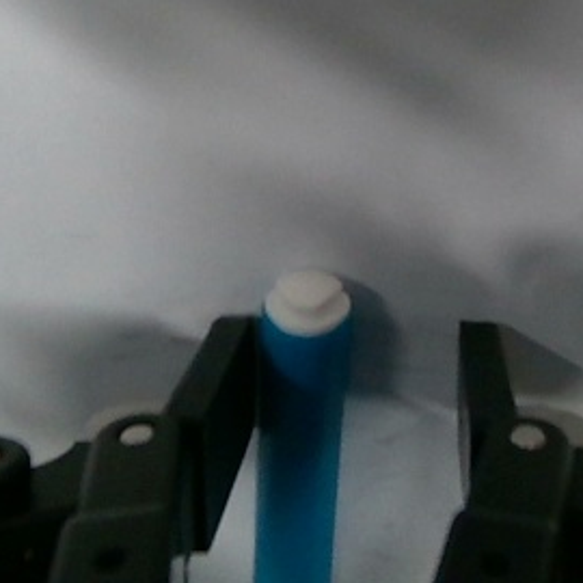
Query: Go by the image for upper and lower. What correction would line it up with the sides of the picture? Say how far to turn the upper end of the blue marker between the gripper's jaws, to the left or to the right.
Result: Turn it to the left by 2°
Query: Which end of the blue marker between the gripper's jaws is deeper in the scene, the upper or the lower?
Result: The lower end
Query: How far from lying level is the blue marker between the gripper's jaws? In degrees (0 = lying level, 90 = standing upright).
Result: 2°
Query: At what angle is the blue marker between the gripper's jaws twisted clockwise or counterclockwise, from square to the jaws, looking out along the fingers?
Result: Clockwise by 4°
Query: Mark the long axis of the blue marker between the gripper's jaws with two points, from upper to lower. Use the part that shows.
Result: (304,270) and (294,582)
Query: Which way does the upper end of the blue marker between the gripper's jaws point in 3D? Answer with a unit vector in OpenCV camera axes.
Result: (0.01, -0.87, -0.49)
